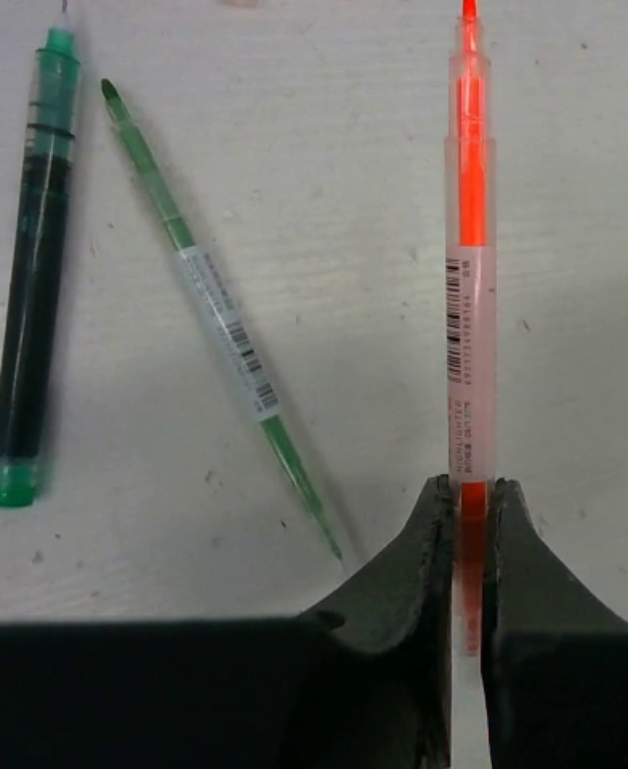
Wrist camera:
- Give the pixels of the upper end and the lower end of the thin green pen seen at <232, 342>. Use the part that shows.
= <104, 80> and <340, 559>
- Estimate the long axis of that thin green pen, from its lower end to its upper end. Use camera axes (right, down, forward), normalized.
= x=-0.41, y=-0.91, z=-0.08
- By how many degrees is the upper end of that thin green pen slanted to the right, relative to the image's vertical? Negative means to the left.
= -26
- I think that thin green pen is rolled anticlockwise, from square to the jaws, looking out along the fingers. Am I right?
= Yes.
